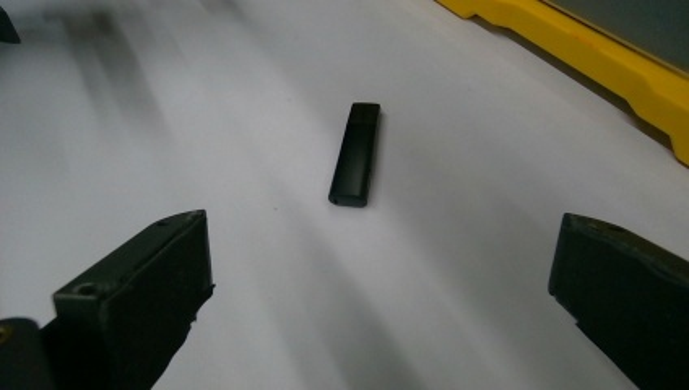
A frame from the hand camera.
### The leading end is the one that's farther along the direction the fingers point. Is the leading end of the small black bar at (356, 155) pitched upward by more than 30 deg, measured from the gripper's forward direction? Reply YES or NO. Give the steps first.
Ends: upper (366, 102); lower (347, 207)
Axis, lower to upper (right, down, forward): x=0.16, y=-0.85, z=0.49
Fingers: x=-0.01, y=-0.31, z=0.95
Result: YES

